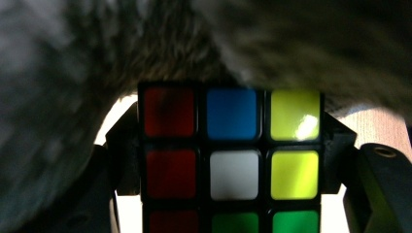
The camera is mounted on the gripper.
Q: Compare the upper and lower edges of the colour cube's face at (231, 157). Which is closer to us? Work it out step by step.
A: Normal (right, down, forward): [0.03, 0.09, -1.00]
Result: Upper
